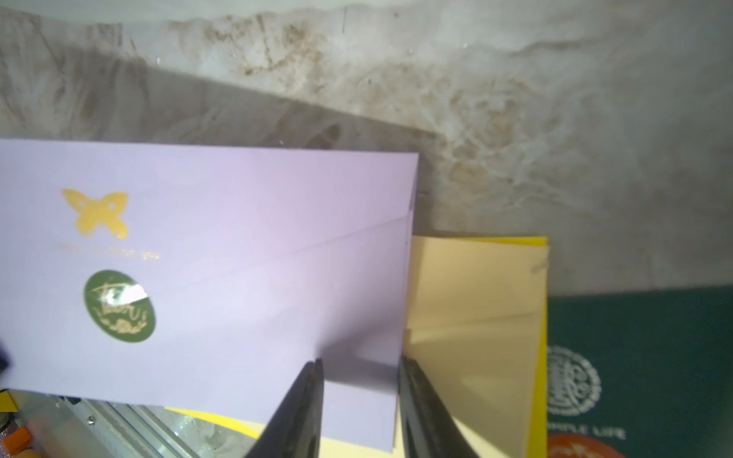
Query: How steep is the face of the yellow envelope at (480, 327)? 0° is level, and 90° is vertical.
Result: 9°.
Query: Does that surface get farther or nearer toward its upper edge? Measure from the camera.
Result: Nearer.
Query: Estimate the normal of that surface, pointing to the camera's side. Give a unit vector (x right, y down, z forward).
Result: x=-0.29, y=0.16, z=-0.94
